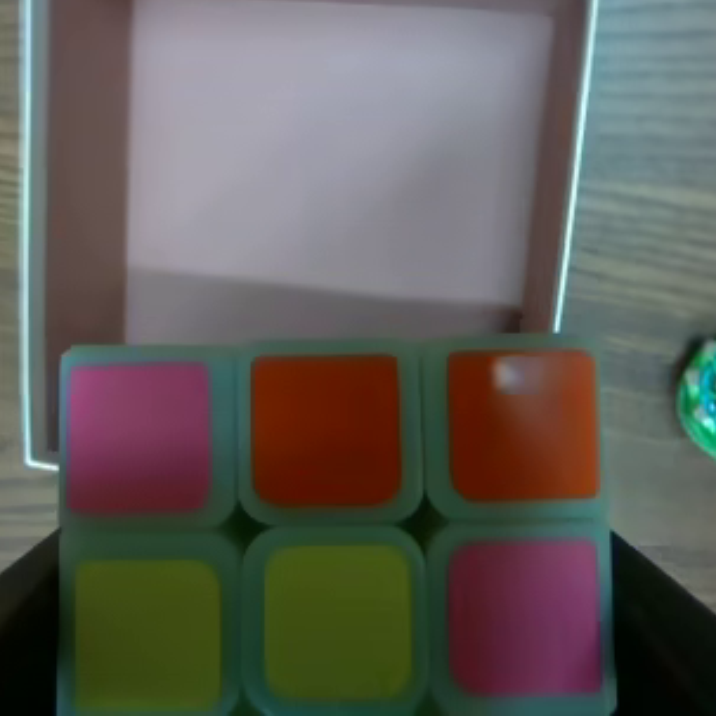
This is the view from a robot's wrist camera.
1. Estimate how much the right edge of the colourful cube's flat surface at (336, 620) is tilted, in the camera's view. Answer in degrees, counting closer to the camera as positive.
0
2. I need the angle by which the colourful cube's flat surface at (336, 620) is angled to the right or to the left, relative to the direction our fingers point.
left by 1 degree
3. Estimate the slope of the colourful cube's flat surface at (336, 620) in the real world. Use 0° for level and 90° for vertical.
17 degrees
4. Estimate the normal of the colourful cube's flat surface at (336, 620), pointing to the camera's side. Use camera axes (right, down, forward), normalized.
(0.02, -0.01, -1.00)
